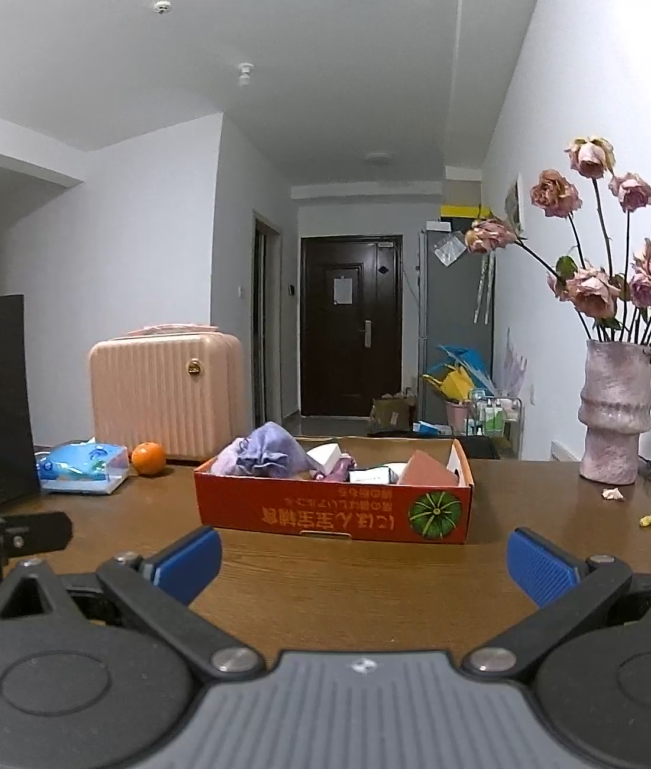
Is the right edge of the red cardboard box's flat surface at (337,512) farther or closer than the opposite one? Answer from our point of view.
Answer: Closer.
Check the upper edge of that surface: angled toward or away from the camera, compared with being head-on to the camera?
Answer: Toward.
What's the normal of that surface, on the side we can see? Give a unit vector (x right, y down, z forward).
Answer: [-0.20, 0.16, -0.97]
